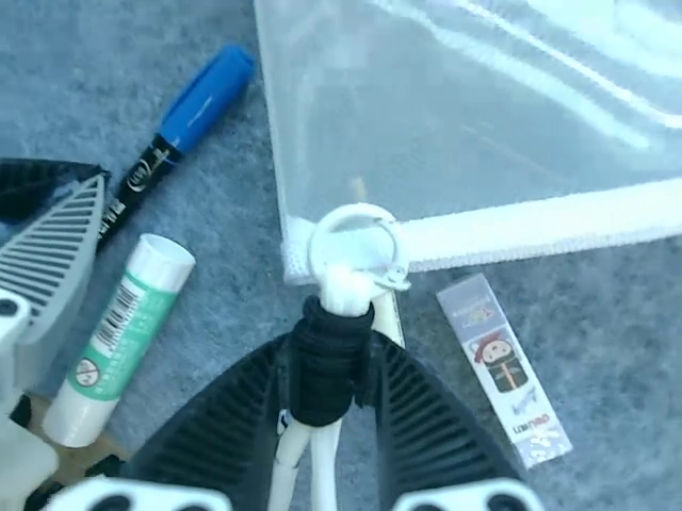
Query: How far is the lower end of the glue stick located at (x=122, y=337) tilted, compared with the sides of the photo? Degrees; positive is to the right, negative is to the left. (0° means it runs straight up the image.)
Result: -28
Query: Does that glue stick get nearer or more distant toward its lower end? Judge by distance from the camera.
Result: more distant
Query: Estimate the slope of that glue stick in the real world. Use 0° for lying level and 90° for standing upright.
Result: 1°
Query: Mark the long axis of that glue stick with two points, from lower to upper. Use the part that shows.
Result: (x=65, y=446) and (x=173, y=241)
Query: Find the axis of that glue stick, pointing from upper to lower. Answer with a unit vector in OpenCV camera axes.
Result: x=-0.49, y=0.86, z=0.12
